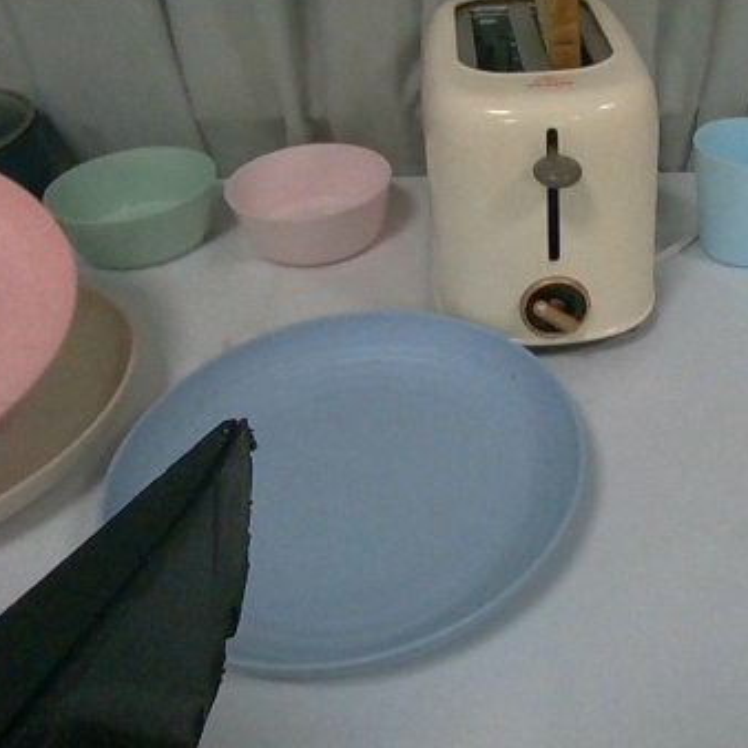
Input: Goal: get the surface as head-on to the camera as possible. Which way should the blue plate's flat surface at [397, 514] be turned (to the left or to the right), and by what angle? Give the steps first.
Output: Normal (right, down, forward): [-0.14, -0.76, -0.63]
Result: Turn it right by 10 degrees.
